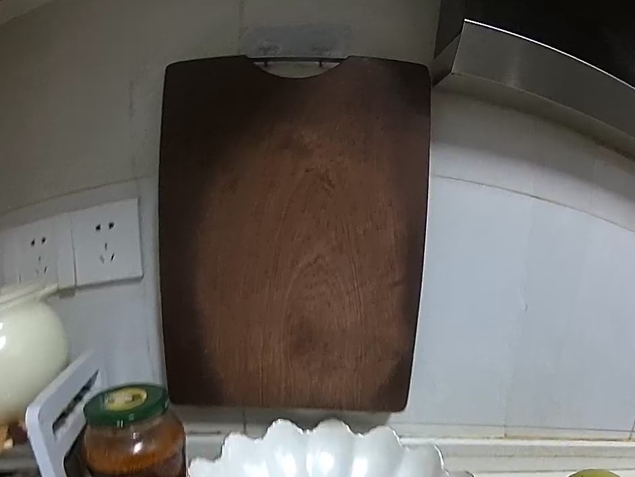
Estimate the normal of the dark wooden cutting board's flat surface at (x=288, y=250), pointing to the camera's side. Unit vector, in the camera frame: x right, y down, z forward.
[0.02, 0.01, -1.00]
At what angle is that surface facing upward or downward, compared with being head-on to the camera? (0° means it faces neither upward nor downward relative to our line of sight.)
2 deg down
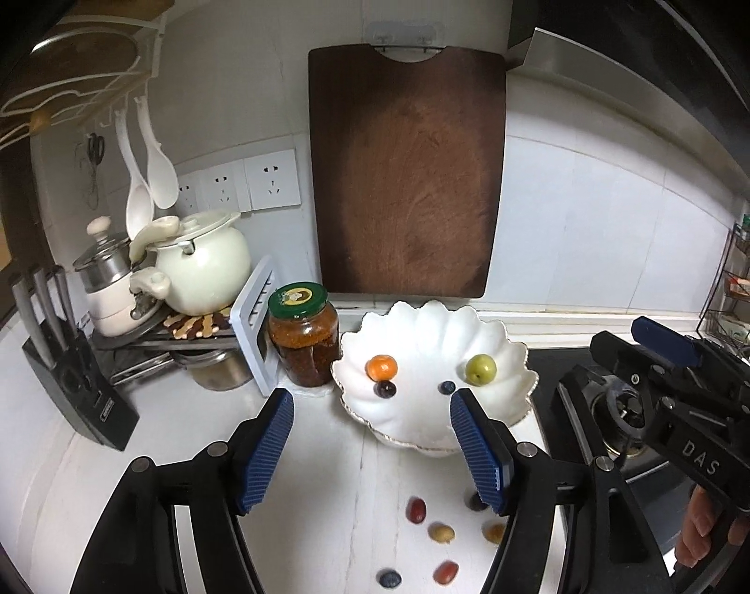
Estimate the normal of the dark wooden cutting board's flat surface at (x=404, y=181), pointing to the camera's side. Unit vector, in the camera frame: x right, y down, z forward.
[-0.08, 0.52, -0.85]
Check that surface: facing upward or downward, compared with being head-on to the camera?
down
